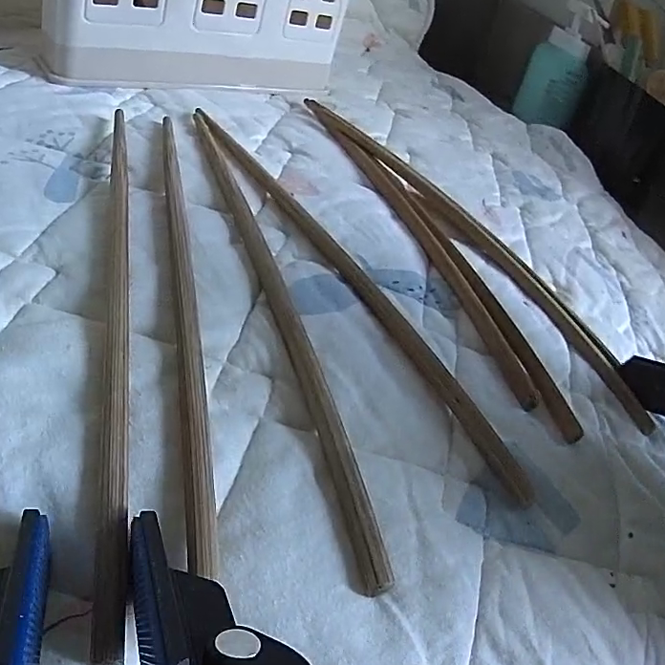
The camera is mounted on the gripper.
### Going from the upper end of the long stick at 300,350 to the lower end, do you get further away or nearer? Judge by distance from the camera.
Nearer.

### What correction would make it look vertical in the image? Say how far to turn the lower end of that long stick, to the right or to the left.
Turn it left by 22 deg.

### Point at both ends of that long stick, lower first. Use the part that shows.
381,592 and 194,118

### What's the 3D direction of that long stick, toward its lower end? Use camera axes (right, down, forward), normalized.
[0.33, 0.71, -0.62]

